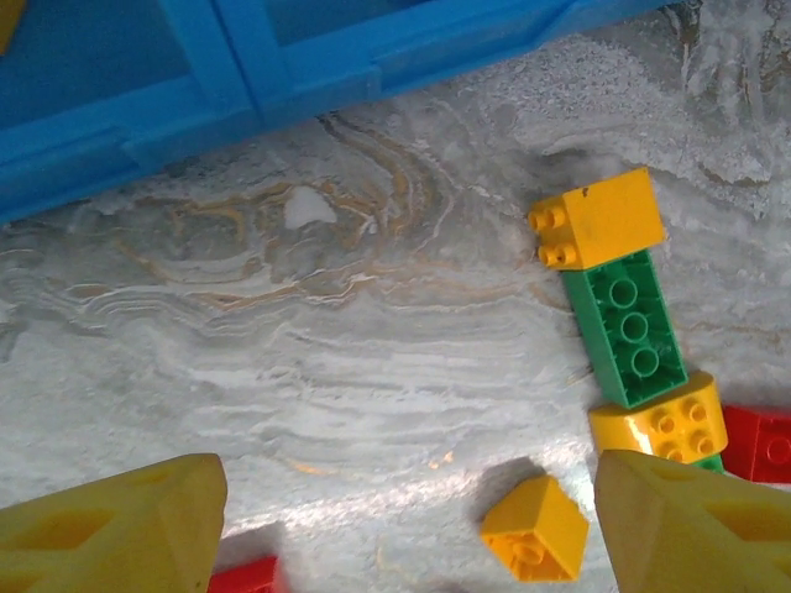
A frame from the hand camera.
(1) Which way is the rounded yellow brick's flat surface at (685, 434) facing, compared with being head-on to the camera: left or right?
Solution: Right.
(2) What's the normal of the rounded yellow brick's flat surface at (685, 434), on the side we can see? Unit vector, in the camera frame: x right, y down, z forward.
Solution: x=0.12, y=-0.01, z=-0.99
